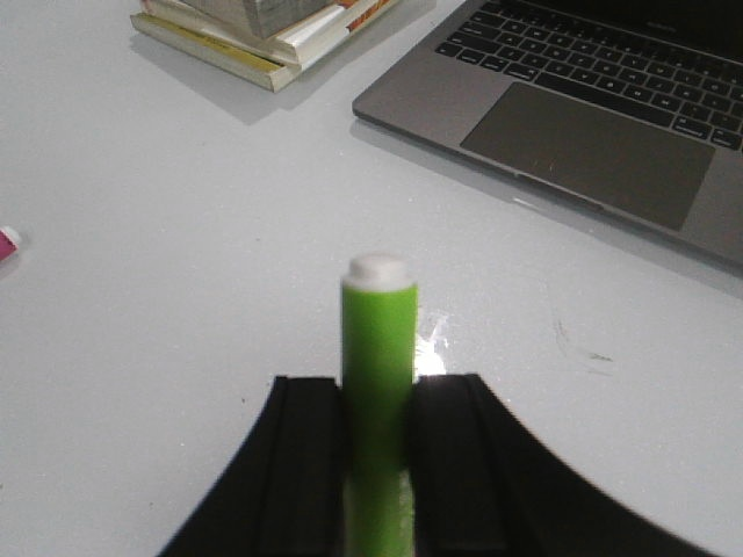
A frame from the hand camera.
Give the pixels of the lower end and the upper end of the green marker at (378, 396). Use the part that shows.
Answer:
(375, 556) and (380, 254)
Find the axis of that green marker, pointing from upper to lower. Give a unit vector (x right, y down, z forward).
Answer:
[-0.01, 0.95, 0.32]
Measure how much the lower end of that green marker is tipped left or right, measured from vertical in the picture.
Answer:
1 degree left
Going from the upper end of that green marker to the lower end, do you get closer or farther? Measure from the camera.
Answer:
farther
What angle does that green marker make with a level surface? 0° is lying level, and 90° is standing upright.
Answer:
55 degrees
